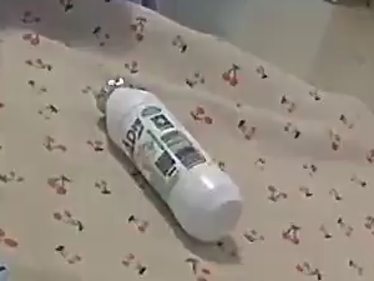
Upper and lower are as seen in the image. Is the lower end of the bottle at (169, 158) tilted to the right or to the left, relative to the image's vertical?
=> Right.
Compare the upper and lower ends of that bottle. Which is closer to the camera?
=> Lower.
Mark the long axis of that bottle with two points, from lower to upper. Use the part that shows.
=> (230, 234) and (106, 84)
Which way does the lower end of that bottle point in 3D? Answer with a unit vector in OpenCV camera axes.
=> [0.57, 0.62, -0.54]
